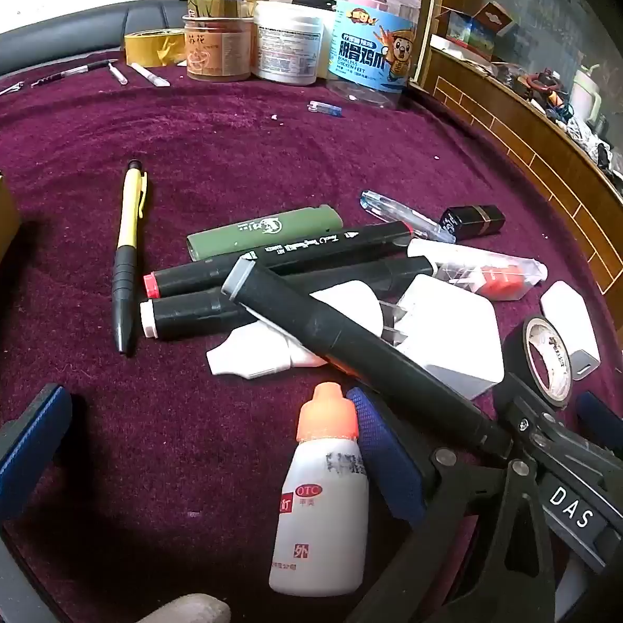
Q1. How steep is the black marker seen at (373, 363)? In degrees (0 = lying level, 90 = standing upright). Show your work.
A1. Ends: right (506, 459); left (230, 271)
Axis, left to right (right, down, forward): x=0.84, y=0.53, z=0.11
Up: x=0.27, y=-0.54, z=-0.80
Result: 8 degrees.

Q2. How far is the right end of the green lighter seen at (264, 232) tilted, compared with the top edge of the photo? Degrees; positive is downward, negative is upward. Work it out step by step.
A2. Ends: right (341, 215); left (187, 250)
Result: -13

